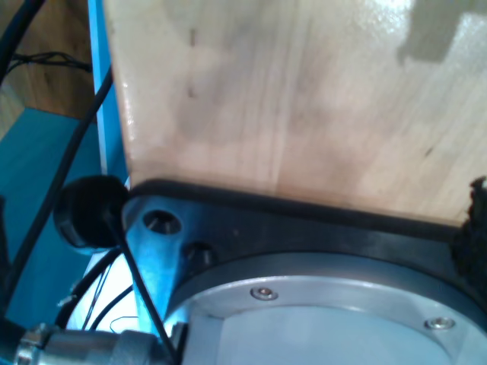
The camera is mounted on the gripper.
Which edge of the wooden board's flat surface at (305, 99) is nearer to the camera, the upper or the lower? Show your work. Normal (right, down, forward): x=-0.14, y=0.70, z=-0.70
Result: upper
